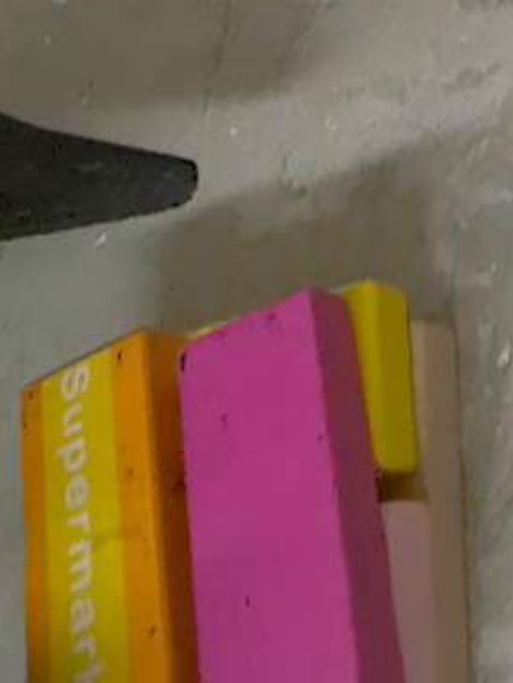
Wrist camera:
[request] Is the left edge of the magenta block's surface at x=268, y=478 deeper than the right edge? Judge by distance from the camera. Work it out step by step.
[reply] Normal (right, down, forward): (-0.57, -0.11, -0.81)
Result: yes
